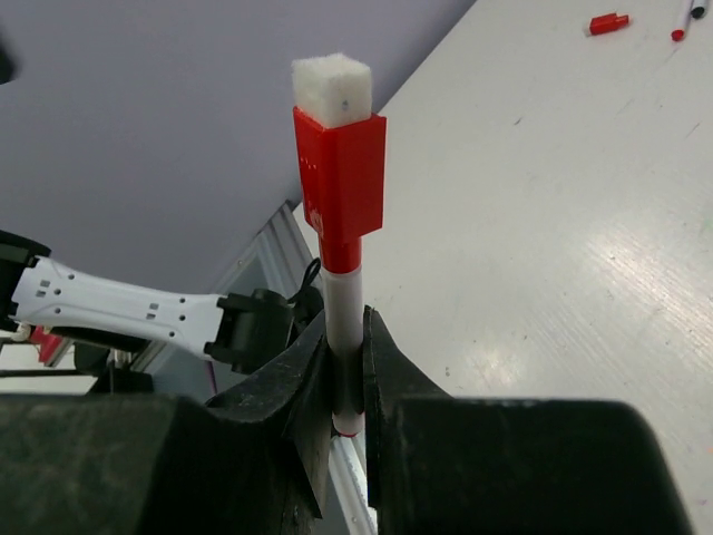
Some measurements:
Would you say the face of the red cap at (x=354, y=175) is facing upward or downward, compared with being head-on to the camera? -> Down.
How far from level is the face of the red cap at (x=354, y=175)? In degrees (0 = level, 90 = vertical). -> 84°.
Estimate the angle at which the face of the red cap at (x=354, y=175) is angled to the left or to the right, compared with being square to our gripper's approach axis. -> Right by 31°.
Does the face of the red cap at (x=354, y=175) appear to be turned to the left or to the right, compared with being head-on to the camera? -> Right.
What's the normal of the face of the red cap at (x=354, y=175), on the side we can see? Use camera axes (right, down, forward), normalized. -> (0.49, 0.60, -0.64)
